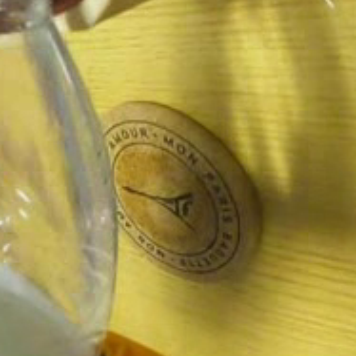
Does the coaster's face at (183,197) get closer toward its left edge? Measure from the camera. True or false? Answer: False
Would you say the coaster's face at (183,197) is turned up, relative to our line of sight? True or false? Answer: False
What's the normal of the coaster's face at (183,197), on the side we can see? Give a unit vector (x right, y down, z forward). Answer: [-0.64, 0.46, -0.62]
